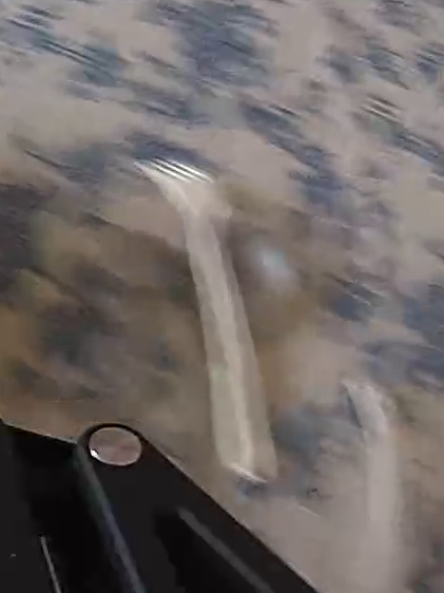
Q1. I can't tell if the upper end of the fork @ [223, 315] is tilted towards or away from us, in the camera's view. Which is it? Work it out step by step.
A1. Ends: upper [180, 144]; lower [246, 487]
Axis, lower to upper (right, down, forward): x=-0.23, y=-0.88, z=0.41
Result: away

